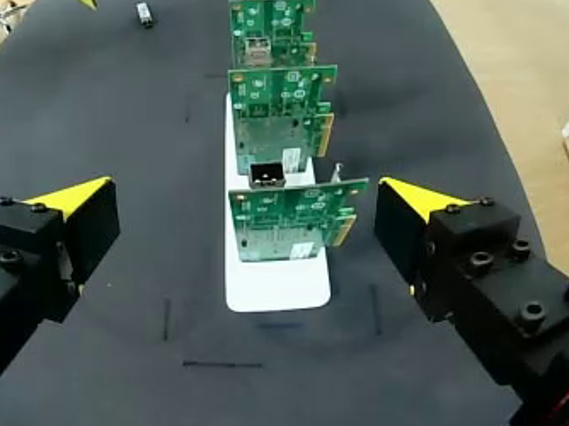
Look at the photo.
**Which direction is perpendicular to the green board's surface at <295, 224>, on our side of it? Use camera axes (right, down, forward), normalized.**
[0.06, 0.92, -0.39]

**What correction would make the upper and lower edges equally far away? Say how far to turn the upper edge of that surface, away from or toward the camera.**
Turn it 69 degrees away from the camera.

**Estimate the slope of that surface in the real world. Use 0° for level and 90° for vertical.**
90 degrees.

